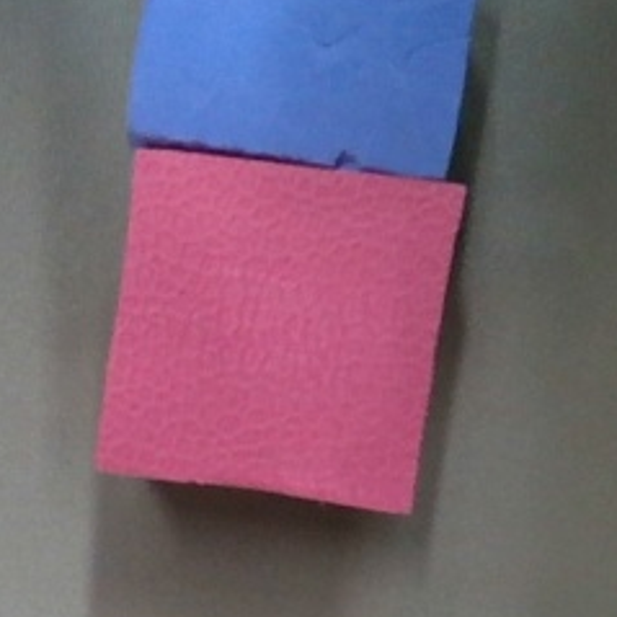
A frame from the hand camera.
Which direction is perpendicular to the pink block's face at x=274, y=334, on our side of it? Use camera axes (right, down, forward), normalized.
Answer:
(0.12, -0.05, -0.99)
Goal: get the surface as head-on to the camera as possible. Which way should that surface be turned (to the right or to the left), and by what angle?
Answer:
turn it left by 5°
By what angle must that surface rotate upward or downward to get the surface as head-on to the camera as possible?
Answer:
turn it down by 1°
